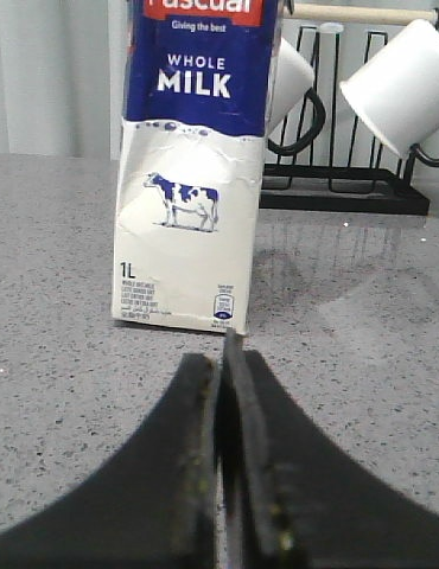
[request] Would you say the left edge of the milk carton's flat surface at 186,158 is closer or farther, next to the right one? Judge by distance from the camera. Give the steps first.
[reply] Normal (right, down, forward): (-0.14, 0.37, -0.92)
Result: Farther
